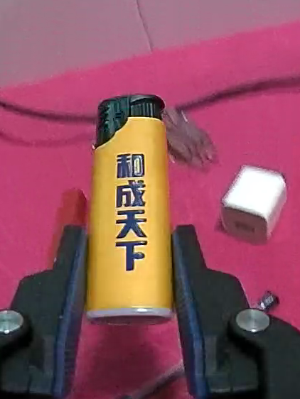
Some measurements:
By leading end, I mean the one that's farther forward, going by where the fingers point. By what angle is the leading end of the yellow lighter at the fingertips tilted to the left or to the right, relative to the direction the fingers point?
1° right

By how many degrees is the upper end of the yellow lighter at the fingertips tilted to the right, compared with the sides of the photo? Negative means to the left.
1

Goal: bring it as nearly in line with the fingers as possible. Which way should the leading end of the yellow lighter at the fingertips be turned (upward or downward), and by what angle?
turn it 33° down

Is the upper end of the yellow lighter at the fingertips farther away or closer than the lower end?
farther away

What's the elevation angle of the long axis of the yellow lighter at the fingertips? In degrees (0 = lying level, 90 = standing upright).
10°

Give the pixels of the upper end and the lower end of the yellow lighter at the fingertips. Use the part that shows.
(x=132, y=93) and (x=128, y=323)

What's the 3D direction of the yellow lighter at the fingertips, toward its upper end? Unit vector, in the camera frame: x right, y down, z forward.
[-0.01, -0.85, 0.53]

